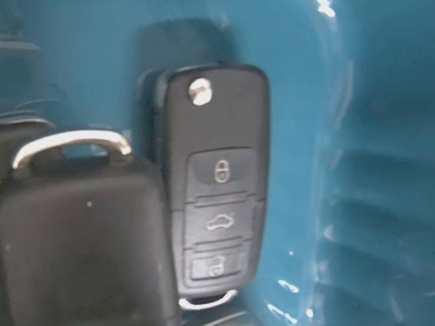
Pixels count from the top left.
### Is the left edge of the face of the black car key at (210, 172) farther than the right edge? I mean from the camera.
No.

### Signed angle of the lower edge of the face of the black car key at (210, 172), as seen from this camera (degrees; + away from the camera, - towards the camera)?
17

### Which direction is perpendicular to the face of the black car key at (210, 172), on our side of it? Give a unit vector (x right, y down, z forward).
(0.39, 0.25, -0.89)

